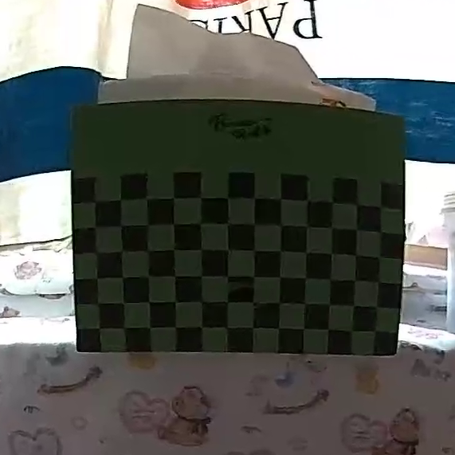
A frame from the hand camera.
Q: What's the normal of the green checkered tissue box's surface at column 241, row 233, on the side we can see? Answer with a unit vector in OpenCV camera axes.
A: x=0.05, y=-0.01, z=-1.00
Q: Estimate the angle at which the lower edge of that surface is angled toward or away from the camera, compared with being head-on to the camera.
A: 0°
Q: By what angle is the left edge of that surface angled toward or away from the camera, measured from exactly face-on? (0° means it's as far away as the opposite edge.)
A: toward the camera by 4°
